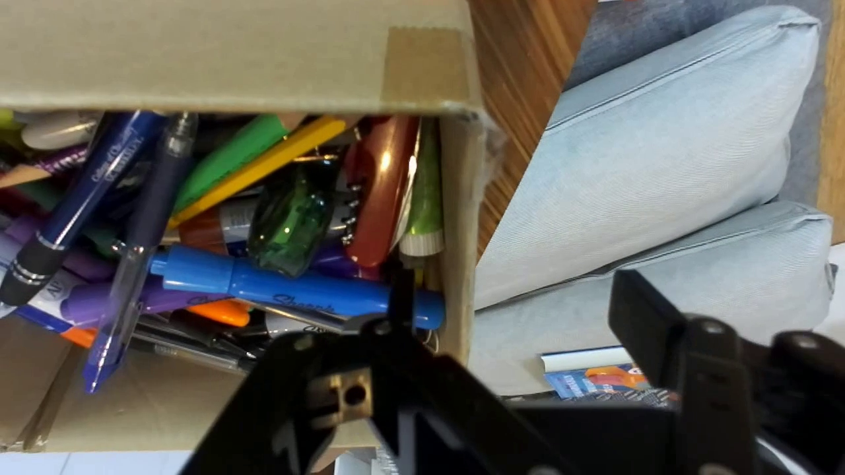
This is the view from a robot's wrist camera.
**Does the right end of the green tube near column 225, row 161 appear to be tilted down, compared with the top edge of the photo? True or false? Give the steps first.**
Ends: right column 280, row 118; left column 167, row 207
Result: False.

